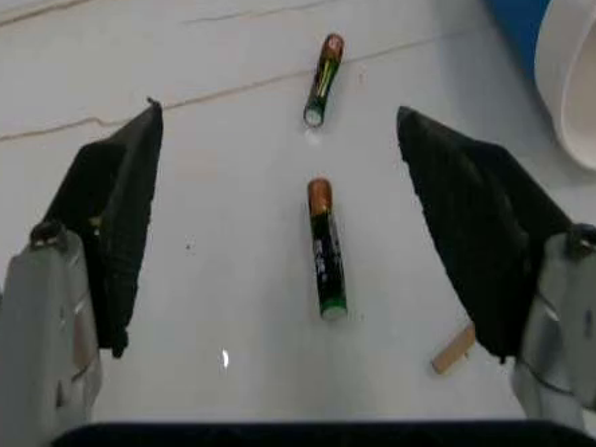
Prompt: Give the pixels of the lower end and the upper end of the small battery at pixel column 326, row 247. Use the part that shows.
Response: column 334, row 319 and column 318, row 178

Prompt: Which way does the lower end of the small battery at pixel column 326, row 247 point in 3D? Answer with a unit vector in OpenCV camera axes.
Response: [0.08, 0.86, -0.50]

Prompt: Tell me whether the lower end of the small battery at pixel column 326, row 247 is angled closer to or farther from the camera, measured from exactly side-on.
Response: Closer to the camera

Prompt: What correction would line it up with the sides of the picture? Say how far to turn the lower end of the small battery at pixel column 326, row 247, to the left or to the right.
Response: Turn it to the left by 6 degrees

